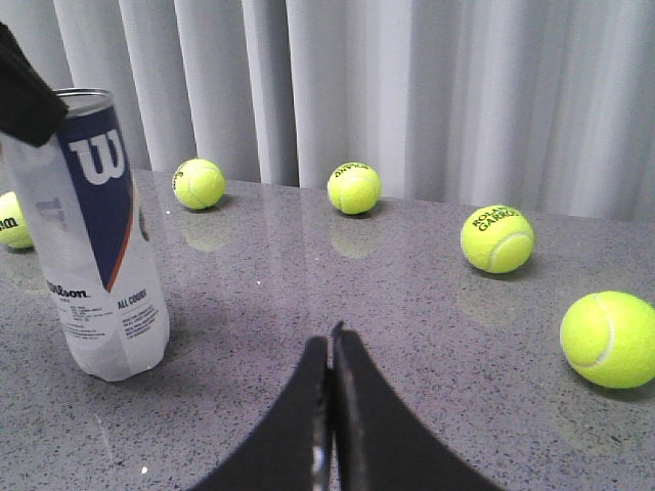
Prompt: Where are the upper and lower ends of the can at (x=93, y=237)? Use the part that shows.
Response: (x=62, y=89) and (x=123, y=379)

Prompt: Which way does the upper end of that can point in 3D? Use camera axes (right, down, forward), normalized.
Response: x=0.05, y=-0.85, z=-0.52

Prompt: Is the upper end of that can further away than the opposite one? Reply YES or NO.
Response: NO

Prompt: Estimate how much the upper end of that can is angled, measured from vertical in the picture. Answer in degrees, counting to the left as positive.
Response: 12

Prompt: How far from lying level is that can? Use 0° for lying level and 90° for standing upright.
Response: 83°.

